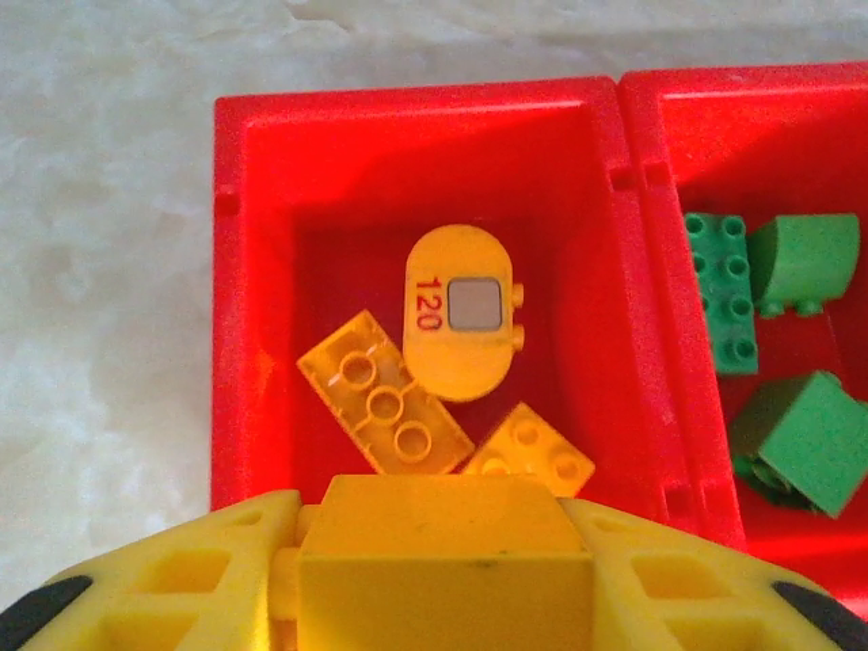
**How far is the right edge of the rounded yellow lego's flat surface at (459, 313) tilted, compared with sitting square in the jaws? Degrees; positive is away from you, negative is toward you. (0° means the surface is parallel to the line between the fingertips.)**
1

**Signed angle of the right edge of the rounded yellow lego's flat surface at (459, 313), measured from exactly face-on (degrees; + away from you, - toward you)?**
5

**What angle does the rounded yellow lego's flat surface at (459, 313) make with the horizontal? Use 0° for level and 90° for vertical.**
1°

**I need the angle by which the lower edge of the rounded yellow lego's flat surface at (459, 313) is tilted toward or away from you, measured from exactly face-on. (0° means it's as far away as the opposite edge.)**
14° toward

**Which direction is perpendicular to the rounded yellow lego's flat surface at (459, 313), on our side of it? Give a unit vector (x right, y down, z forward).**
(0.03, -0.21, -0.98)

